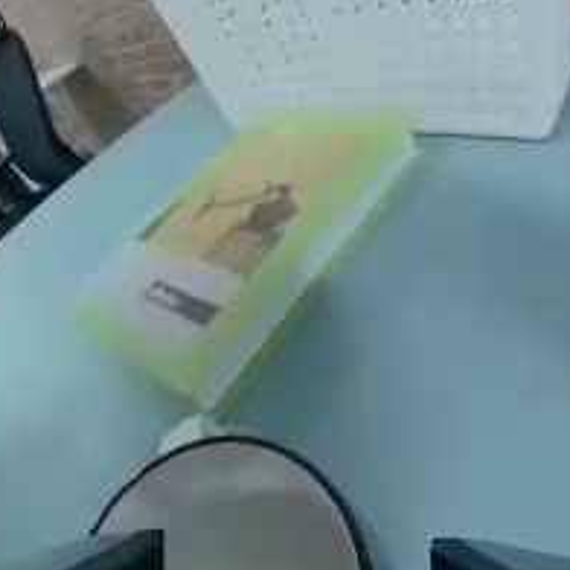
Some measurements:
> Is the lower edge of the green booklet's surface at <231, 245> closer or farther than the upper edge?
closer
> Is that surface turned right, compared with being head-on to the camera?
nope
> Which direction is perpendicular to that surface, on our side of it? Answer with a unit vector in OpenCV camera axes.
x=-0.34, y=-0.65, z=-0.68
